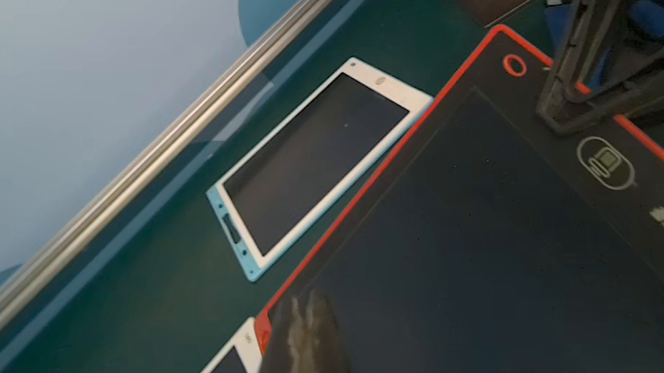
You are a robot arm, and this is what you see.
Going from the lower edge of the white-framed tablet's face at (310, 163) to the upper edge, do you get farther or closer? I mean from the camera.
farther
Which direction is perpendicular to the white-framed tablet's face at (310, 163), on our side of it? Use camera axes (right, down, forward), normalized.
[-0.48, -0.57, -0.67]
